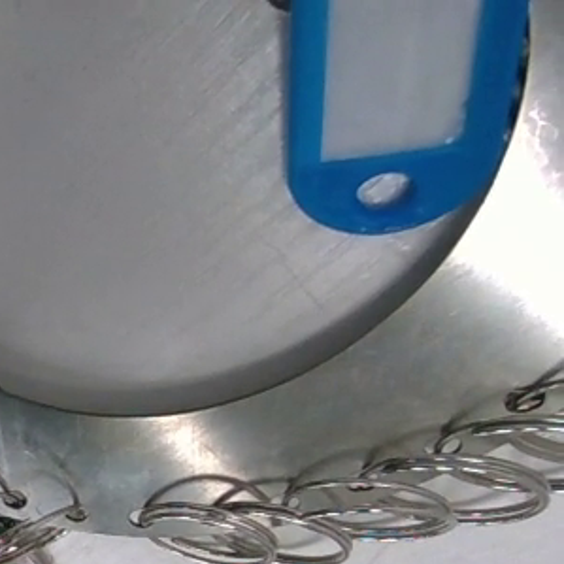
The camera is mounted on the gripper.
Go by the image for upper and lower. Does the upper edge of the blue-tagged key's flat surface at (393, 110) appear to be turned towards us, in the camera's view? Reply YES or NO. YES
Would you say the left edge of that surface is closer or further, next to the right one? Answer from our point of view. Closer.
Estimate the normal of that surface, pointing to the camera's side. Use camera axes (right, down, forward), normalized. [0.14, 0.34, -0.93]
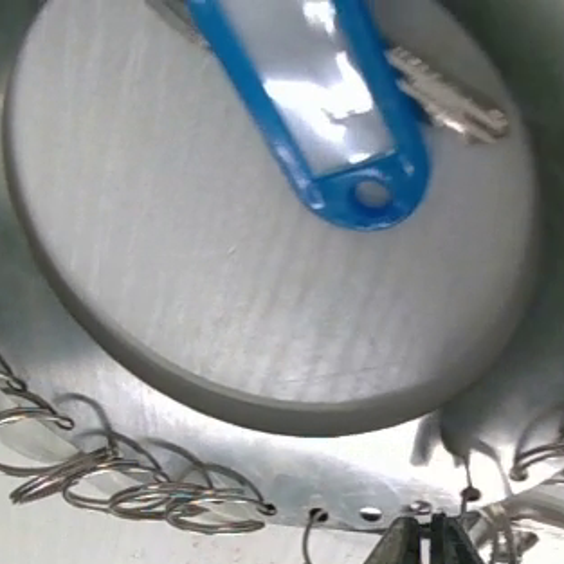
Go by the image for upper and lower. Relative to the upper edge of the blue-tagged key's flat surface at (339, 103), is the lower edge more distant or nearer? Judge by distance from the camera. More distant.
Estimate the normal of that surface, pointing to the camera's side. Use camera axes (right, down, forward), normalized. [-0.19, 0.57, -0.80]
